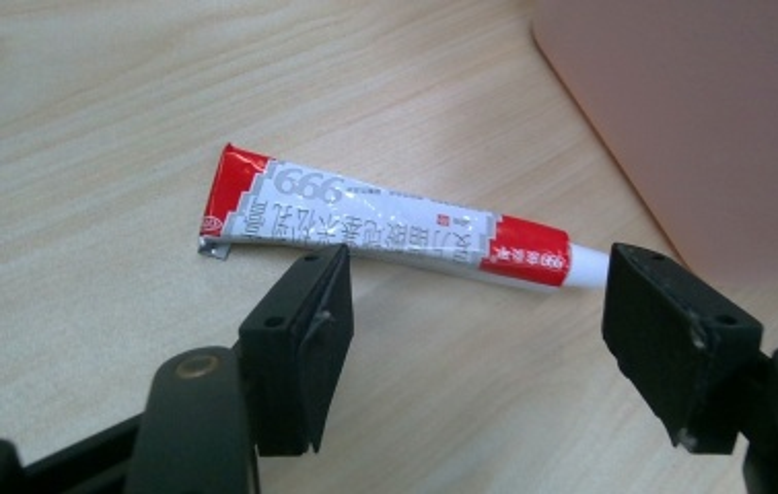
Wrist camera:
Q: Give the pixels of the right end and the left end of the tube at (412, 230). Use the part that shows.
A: (607, 269) and (207, 189)
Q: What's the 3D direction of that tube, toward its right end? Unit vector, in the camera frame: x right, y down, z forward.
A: [0.98, 0.19, 0.06]
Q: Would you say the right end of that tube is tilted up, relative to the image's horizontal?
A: no
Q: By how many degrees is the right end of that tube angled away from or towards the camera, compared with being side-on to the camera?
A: away from the camera by 7°
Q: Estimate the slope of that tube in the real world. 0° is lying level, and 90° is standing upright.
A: 6°
